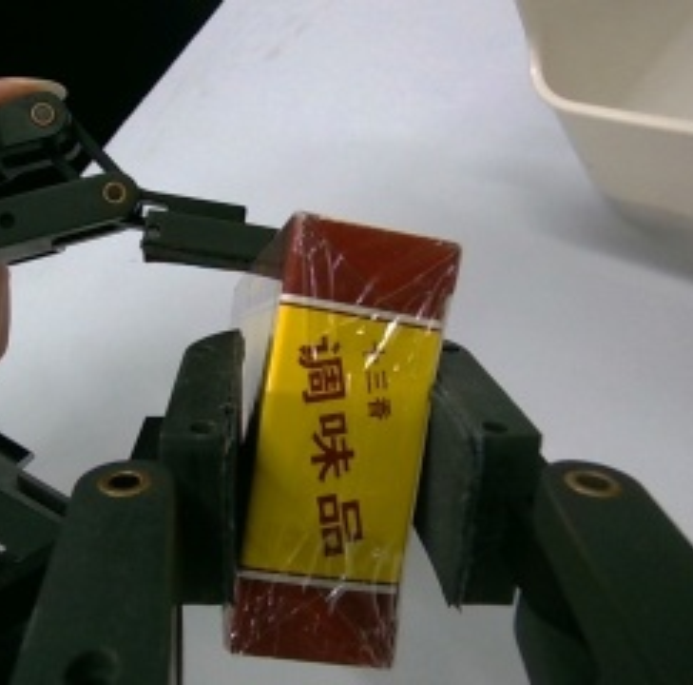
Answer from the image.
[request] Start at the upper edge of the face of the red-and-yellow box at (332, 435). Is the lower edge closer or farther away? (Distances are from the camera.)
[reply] farther away
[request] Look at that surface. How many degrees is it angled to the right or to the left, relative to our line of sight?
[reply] 10° right
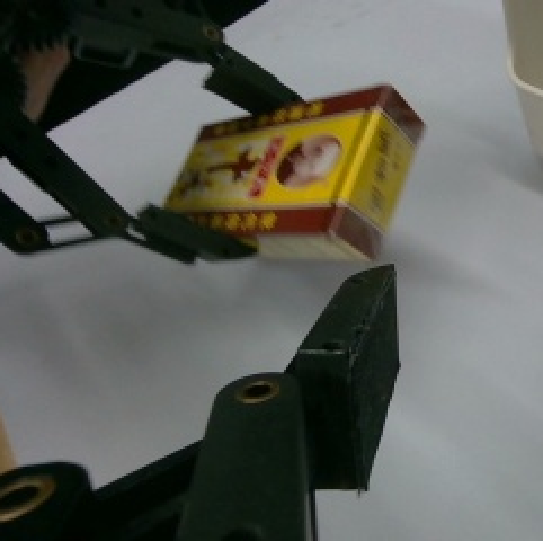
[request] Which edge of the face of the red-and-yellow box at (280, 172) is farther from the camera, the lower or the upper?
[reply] upper
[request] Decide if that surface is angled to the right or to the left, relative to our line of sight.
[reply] left
